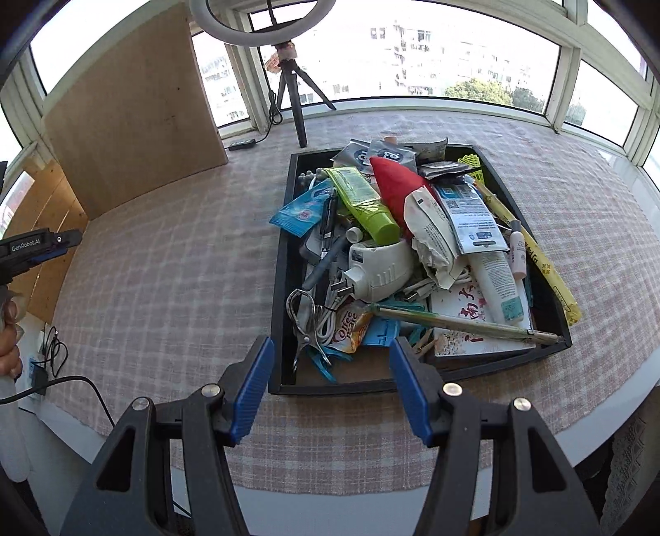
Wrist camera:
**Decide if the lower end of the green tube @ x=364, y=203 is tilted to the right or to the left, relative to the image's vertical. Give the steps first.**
Ends: lower x=393, y=245; upper x=334, y=162
Result: to the right

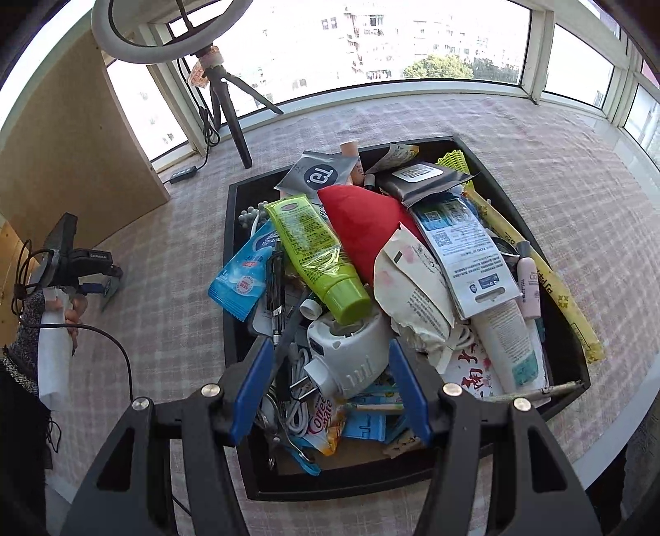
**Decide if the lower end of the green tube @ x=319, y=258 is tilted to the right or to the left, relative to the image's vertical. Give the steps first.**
Ends: lower x=359, y=320; upper x=279, y=196
Result: to the right

